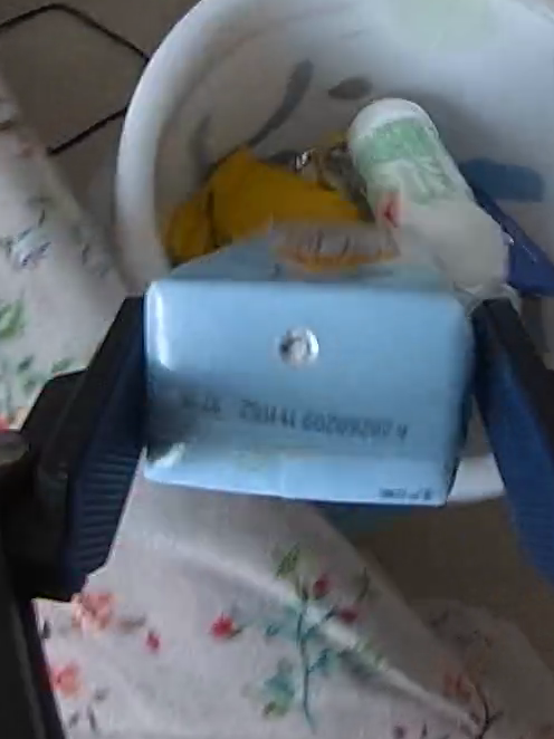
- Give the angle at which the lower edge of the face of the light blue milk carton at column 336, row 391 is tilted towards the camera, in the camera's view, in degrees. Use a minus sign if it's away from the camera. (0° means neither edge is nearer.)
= -6
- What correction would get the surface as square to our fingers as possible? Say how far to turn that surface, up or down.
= Turn it 30 degrees down.
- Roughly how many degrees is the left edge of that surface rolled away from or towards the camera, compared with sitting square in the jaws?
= 6 degrees towards.
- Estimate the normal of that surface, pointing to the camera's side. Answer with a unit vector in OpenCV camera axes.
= [0.06, 0.08, -1.00]
